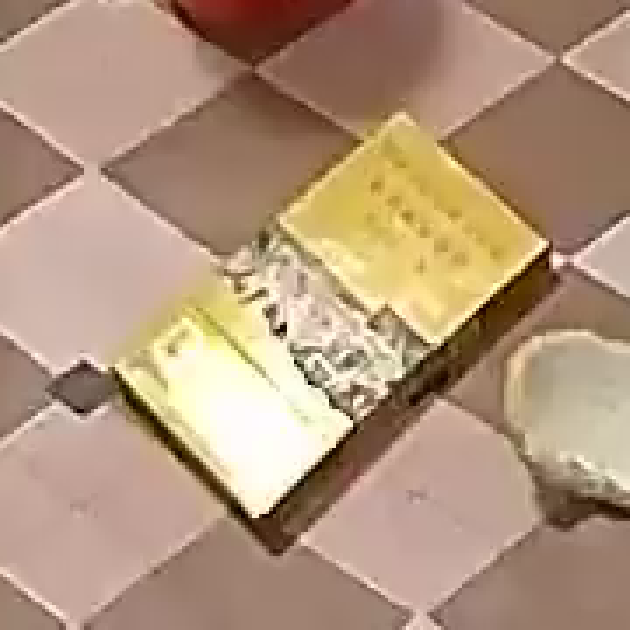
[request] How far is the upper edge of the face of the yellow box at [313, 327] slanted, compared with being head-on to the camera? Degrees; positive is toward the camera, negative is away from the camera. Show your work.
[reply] Normal (right, down, forward): [-0.12, -0.44, -0.89]
Result: -26
